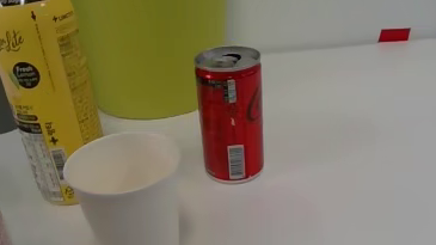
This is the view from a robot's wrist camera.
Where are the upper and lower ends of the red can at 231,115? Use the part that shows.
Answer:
224,46 and 237,182
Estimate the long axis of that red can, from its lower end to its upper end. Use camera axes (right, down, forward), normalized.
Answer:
[-0.10, -0.90, -0.43]
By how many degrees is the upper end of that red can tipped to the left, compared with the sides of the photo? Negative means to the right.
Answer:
5
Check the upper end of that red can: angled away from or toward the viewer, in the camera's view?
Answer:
toward
